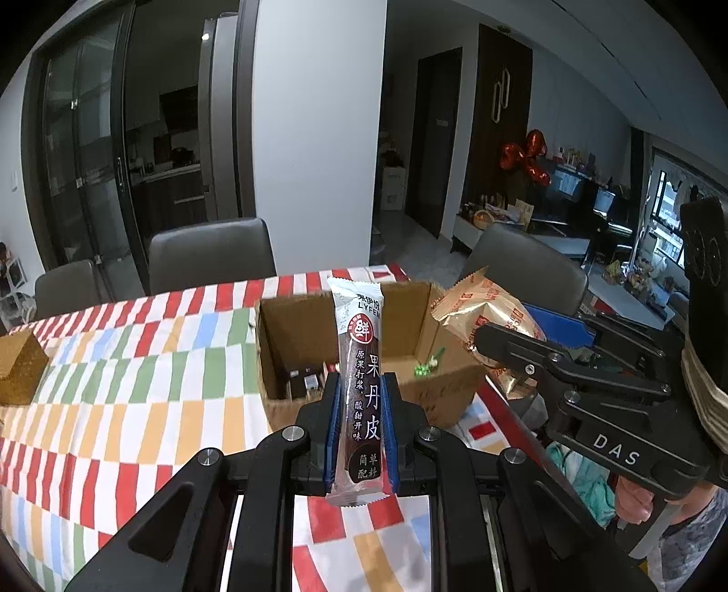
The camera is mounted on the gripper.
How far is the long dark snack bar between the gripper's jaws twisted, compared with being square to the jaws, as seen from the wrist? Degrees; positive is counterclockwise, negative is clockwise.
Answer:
1
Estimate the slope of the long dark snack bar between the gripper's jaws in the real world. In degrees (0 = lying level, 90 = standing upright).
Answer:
29 deg.
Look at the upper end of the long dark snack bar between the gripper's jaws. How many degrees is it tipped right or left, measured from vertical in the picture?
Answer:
1 deg left.
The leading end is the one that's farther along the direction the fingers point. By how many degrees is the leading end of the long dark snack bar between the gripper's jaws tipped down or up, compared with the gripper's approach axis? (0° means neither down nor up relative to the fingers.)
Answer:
52 deg up.
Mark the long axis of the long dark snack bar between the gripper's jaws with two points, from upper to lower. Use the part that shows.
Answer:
358,277 and 361,505
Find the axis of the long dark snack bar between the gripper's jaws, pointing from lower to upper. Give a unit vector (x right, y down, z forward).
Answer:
(-0.02, -0.90, 0.43)
